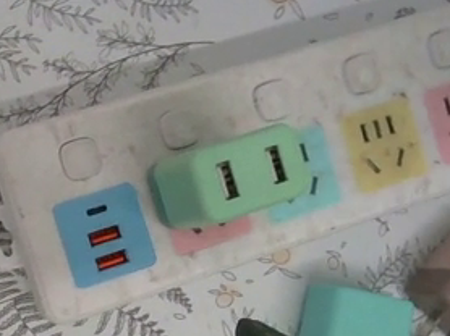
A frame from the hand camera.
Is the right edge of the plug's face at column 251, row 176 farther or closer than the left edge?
farther
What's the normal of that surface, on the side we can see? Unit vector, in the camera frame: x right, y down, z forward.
[0.42, -0.10, -0.90]
